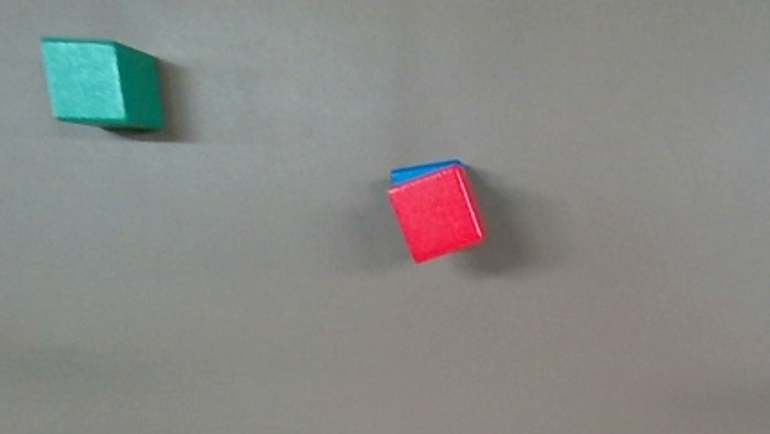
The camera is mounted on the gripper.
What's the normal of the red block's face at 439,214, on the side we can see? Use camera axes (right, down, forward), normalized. [-0.18, 0.13, -0.98]
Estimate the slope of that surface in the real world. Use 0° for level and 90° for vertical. 6°
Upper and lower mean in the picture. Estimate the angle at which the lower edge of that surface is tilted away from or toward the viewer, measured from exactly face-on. 7° away from the viewer
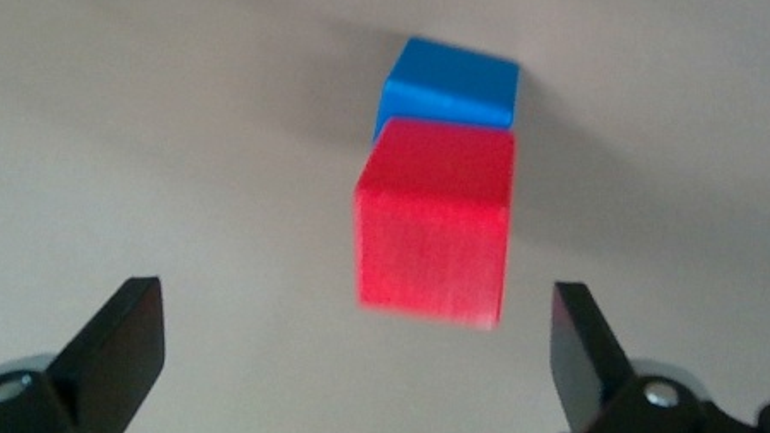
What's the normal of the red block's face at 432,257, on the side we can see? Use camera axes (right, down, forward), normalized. [-0.20, 0.54, -0.82]
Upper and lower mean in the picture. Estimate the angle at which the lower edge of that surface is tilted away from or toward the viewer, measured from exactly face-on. 37° away from the viewer
